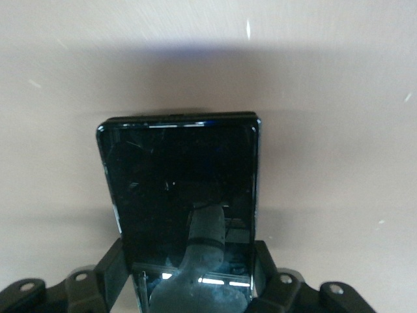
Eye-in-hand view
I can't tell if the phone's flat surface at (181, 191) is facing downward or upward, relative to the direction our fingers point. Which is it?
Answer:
Downward
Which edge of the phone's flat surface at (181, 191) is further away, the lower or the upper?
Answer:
The lower edge
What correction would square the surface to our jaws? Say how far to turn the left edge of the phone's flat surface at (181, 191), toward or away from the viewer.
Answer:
Turn it toward the viewer by 4°
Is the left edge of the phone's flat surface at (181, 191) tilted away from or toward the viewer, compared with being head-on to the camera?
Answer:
Away from the viewer
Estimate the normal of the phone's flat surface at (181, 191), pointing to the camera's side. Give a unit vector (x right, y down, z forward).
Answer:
(-0.07, 0.38, -0.92)
